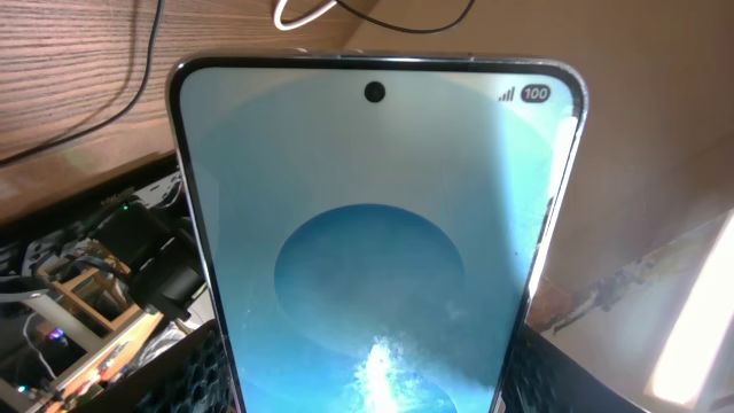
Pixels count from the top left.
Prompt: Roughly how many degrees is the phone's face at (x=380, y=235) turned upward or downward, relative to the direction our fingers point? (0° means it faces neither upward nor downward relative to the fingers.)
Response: 1° upward

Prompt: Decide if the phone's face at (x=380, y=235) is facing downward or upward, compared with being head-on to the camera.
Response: downward

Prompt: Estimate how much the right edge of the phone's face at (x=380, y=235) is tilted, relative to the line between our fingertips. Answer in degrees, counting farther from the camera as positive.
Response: -1

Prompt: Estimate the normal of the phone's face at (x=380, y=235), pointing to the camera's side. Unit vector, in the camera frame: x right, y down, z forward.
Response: x=-0.02, y=0.42, z=-0.91

